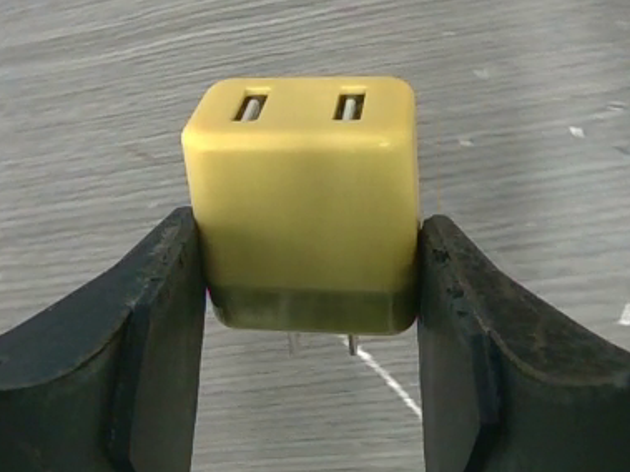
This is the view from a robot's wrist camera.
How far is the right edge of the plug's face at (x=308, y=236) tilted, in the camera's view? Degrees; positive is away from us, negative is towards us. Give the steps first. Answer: Normal (right, down, forward): (-0.16, 0.59, -0.79)
Result: -12
